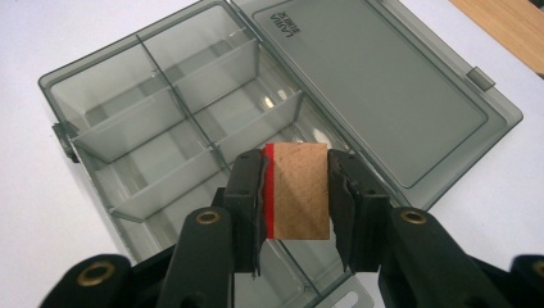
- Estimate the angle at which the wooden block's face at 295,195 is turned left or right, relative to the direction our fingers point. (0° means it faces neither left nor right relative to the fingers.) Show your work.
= Normal (right, down, forward): x=0.12, y=0.12, z=-0.99
Fingers: x=-0.01, y=-0.31, z=0.95
Result: 7° right.
